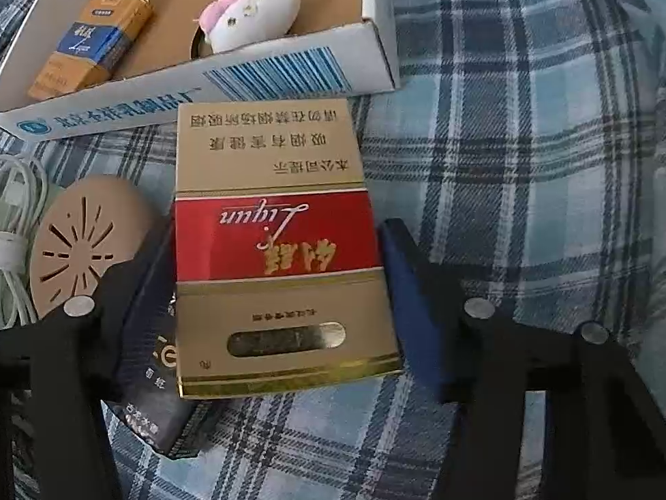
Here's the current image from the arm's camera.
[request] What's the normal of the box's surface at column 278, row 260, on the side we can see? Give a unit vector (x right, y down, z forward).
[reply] x=0.19, y=-0.28, z=-0.94
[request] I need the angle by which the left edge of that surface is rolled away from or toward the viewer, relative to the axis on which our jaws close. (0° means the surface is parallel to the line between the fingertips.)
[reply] Toward by 4°.
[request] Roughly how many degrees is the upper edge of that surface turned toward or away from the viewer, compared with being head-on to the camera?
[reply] Away by 14°.
